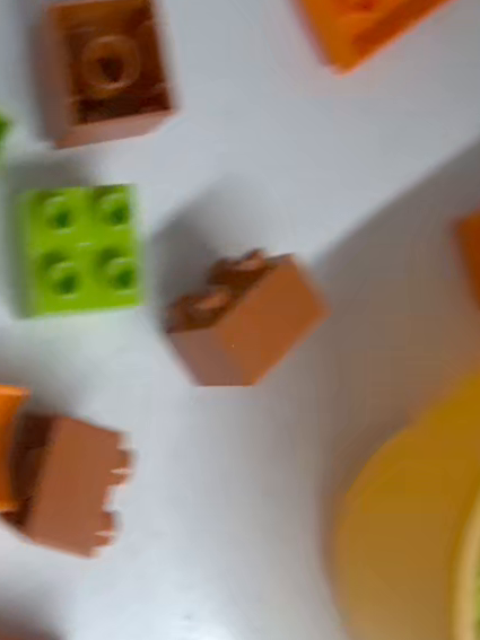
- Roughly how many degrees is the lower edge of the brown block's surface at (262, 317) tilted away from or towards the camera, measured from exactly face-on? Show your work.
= Normal (right, down, forward): [0.51, -0.05, -0.86]
Result: 3° towards.
